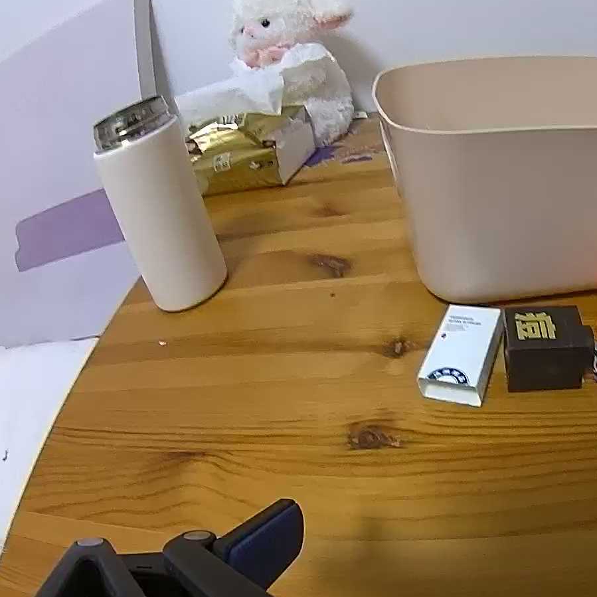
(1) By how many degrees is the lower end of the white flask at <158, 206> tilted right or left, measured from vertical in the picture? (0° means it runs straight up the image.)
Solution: right by 21 deg
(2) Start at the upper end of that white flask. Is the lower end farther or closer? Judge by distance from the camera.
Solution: farther
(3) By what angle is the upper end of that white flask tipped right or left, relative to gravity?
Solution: 0 deg
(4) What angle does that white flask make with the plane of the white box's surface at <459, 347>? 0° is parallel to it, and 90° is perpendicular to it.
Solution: 87 deg
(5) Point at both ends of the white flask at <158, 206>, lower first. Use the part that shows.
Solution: <198, 303> and <125, 107>
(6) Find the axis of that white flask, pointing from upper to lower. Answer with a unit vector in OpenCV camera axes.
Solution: [0.26, 0.78, 0.57]
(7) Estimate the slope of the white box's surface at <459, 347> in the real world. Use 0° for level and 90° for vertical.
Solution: 2 deg
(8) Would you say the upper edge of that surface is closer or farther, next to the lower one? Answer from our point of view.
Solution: farther
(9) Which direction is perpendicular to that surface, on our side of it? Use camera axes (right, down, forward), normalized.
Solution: [-0.31, -0.77, -0.56]
